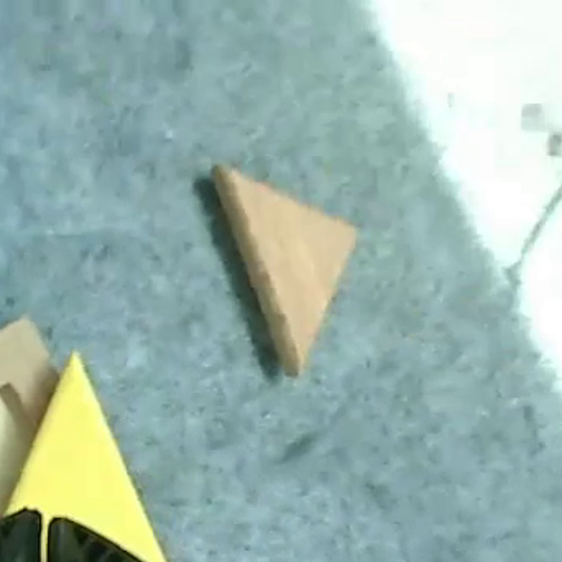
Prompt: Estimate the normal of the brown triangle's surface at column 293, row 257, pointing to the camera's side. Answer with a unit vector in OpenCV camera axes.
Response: [0.40, -0.08, -0.91]

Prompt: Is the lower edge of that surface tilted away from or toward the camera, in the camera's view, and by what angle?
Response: 7 degrees toward the camera

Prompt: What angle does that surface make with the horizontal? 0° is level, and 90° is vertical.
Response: 1 degree

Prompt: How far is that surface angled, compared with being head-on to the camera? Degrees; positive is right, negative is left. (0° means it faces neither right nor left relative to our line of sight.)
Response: 25

